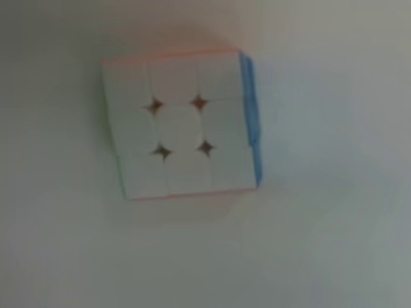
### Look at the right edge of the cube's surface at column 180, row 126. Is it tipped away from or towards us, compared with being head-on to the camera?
towards

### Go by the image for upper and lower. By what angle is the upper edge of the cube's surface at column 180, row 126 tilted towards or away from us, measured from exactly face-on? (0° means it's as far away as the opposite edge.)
6° towards

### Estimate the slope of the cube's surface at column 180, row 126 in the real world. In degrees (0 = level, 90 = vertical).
3°

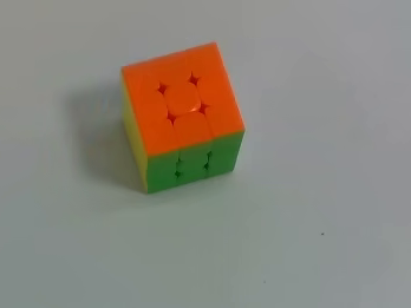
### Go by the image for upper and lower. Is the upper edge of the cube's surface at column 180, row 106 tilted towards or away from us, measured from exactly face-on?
away

